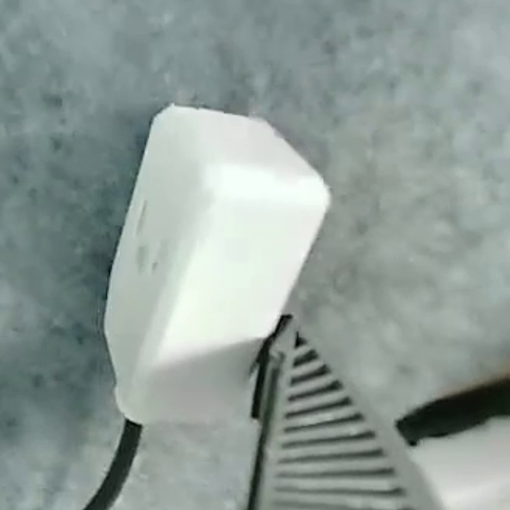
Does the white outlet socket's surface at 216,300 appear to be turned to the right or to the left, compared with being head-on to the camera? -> To the right.
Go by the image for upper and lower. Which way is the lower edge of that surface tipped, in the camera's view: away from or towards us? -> Away from us.
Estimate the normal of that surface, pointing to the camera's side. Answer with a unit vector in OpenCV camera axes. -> (0.32, 0.55, -0.78)
